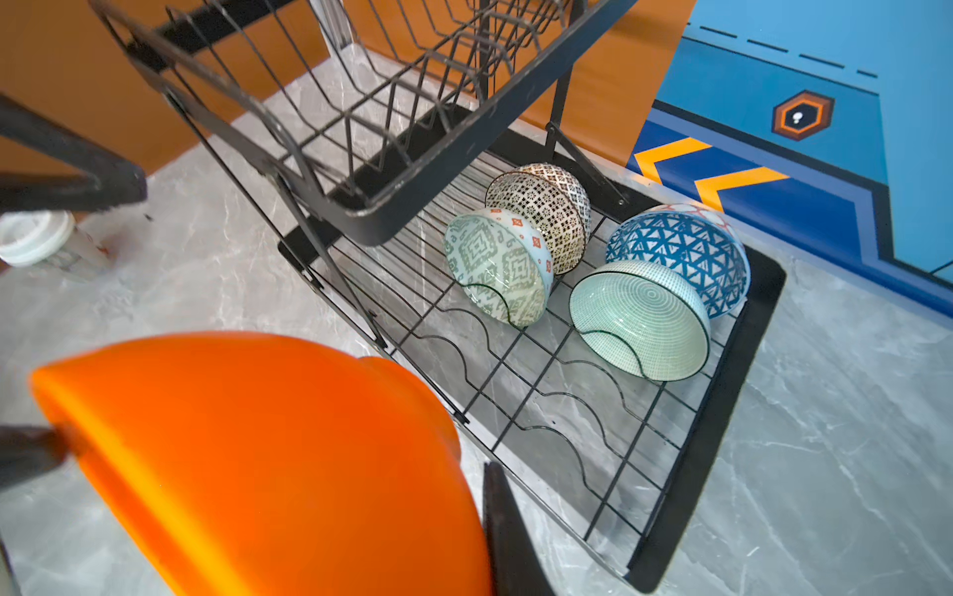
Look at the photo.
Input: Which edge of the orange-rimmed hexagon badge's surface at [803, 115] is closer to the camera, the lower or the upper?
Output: the upper edge
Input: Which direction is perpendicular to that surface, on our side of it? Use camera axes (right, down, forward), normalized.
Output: (-0.62, 0.70, -0.36)
